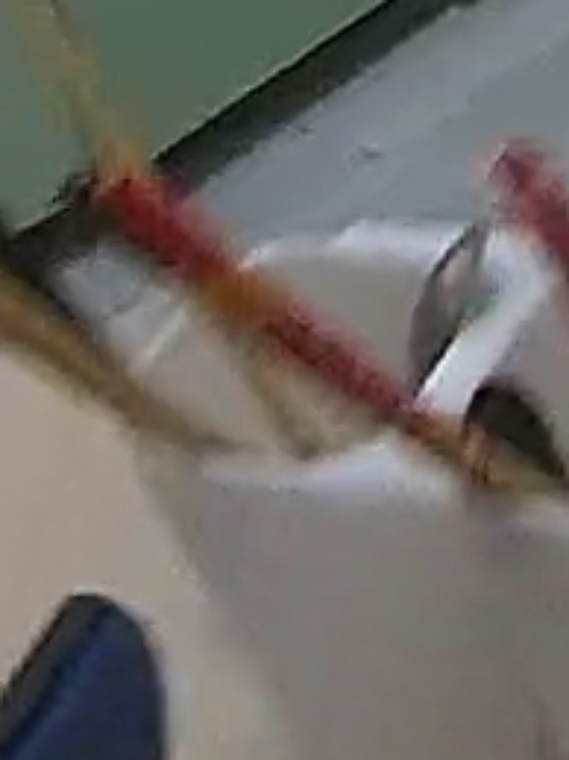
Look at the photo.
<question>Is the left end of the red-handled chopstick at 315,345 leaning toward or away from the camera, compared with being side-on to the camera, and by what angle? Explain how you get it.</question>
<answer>Ends: left 98,179; right 537,506
Axis, right to left (right, down, forward): [-0.67, -0.47, -0.57]
Result: 36 degrees toward</answer>
